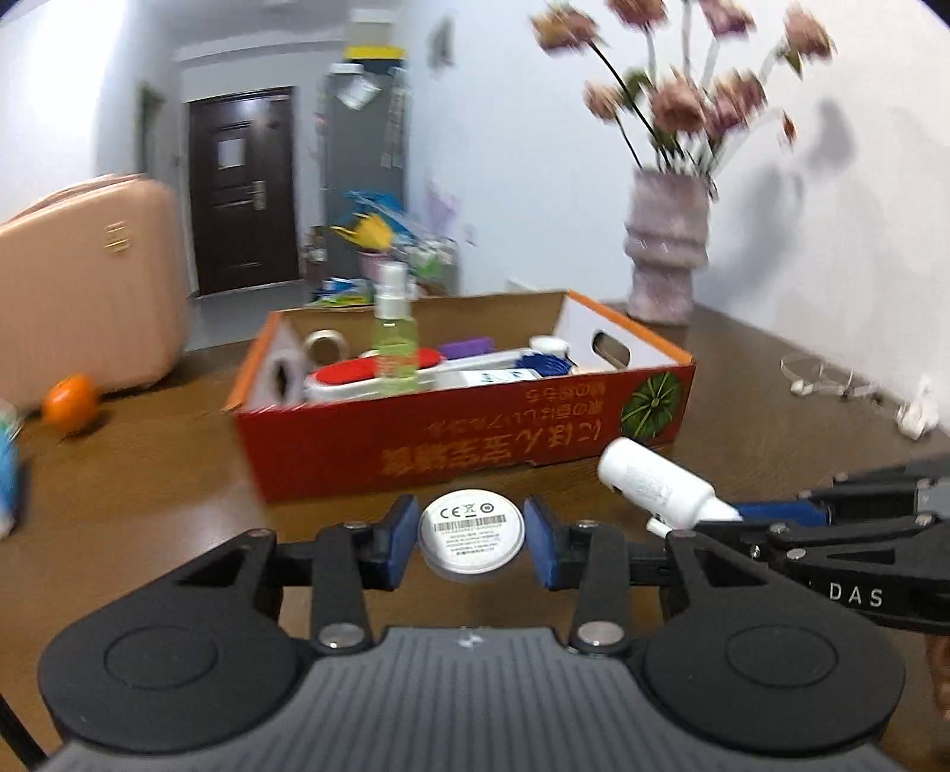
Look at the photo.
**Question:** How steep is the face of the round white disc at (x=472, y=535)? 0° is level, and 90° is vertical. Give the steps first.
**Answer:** Normal (right, down, forward): (-0.01, -0.81, -0.59)
Up: (0.02, -0.90, -0.44)
Result: 10°

